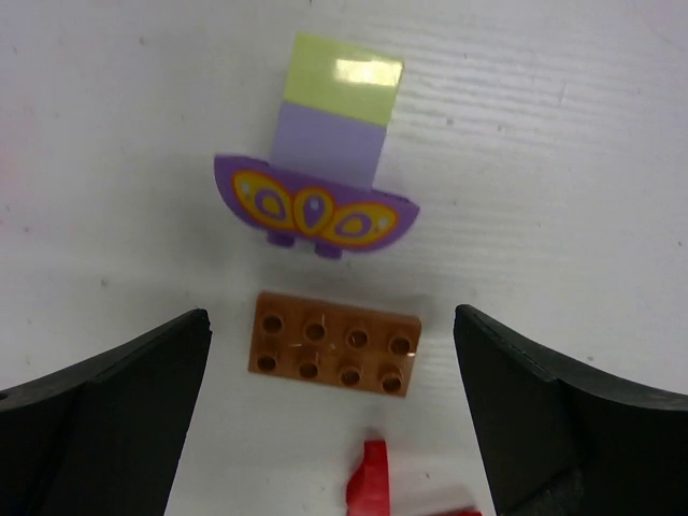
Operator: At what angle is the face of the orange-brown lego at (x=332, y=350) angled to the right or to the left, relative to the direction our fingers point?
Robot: 0°
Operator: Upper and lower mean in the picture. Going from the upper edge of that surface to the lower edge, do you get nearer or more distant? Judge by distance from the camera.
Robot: more distant
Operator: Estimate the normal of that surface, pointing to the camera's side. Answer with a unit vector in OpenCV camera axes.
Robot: [-0.01, 0.17, -0.99]
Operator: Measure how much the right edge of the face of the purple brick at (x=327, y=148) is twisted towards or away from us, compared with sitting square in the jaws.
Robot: away by 1°
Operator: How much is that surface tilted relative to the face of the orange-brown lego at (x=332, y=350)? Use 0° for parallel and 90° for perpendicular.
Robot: 3°
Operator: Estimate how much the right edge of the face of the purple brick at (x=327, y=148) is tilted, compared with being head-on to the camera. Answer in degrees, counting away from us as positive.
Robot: -2
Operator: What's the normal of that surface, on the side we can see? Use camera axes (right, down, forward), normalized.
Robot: [0.00, 0.22, -0.97]
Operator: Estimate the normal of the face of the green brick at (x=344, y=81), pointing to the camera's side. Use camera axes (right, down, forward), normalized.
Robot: [0.00, 0.21, -0.98]
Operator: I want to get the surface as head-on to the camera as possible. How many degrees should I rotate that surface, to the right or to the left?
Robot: 0°
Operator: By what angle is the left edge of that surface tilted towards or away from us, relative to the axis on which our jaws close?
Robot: towards by 1°
